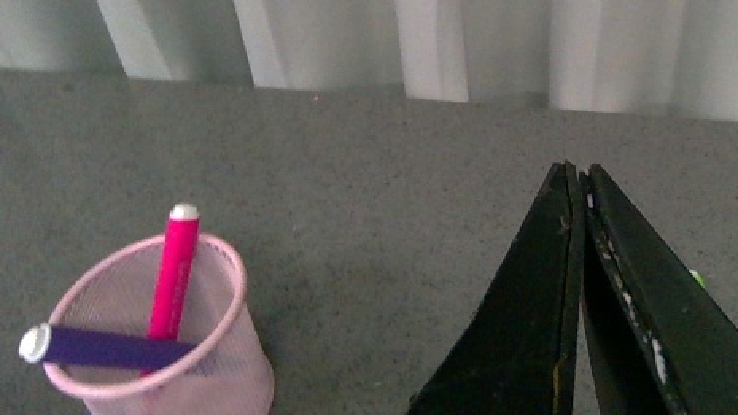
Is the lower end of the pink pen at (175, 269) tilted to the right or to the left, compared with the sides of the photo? To the left.
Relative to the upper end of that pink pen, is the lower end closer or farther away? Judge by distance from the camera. Farther away.
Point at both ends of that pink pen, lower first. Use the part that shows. (161, 339) and (188, 204)
